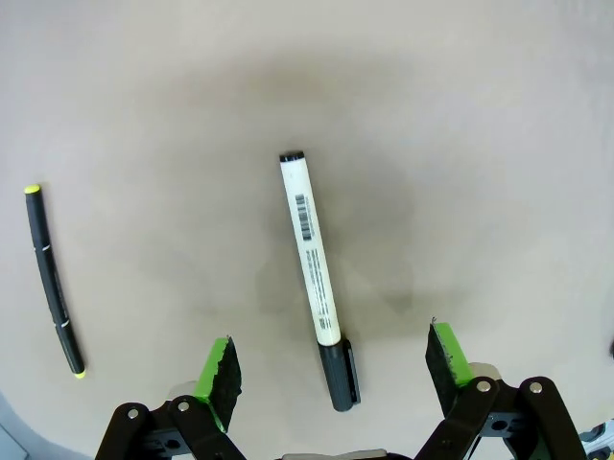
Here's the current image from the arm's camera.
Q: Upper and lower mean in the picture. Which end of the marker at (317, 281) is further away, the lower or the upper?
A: Lower.
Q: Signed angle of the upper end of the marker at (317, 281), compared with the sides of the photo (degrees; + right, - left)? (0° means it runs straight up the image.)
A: -12
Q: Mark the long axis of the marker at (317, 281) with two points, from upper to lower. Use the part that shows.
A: (289, 151) and (346, 410)
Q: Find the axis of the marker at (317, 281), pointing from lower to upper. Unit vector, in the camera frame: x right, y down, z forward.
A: x=-0.21, y=-0.93, z=-0.30
